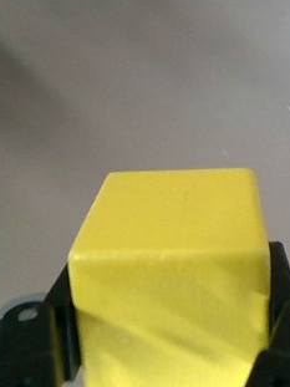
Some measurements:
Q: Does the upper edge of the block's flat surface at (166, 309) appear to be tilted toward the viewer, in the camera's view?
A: yep
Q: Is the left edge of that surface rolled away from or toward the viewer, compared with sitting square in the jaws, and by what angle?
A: away from the viewer by 1°
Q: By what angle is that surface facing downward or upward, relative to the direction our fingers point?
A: downward by 5°
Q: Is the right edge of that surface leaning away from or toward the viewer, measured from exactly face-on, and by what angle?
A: toward the viewer by 7°
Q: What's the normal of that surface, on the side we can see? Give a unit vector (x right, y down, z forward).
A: x=-0.14, y=0.41, z=-0.90
